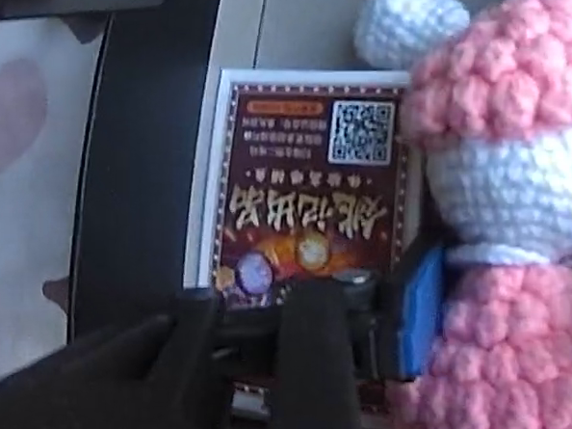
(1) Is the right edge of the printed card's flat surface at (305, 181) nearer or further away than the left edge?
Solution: Nearer.
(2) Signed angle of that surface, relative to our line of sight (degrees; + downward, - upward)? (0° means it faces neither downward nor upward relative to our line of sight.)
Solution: -10
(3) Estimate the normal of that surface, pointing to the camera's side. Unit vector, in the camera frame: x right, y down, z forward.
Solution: (-0.40, -0.12, -0.91)
